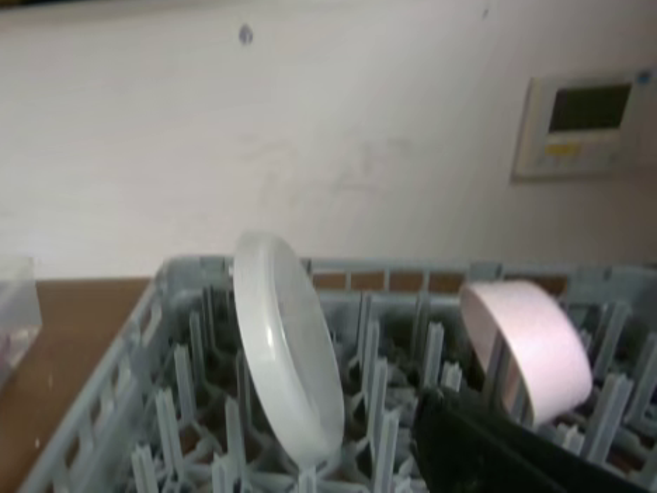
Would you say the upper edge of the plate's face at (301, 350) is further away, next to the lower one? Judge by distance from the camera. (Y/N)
Y
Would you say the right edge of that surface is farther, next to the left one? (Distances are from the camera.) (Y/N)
Y
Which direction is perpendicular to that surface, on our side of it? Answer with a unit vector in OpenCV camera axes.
x=0.93, y=-0.34, z=-0.11
